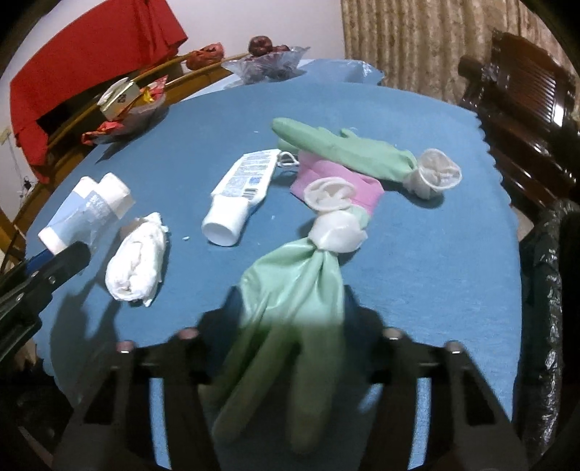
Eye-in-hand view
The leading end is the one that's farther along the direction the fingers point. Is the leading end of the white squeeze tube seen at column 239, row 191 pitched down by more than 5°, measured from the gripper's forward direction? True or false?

false

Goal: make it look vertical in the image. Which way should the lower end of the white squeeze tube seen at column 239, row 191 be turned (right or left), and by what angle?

turn it 33° right

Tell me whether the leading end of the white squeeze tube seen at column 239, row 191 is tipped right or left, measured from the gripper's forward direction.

right

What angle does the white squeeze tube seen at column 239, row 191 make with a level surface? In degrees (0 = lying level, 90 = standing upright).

10°

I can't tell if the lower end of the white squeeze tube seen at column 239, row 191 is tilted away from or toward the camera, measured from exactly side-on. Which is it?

toward

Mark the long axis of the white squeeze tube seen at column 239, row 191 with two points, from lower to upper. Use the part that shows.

column 209, row 240 and column 271, row 144

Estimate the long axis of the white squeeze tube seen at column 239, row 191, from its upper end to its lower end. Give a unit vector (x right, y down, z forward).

[-0.17, 0.67, -0.72]

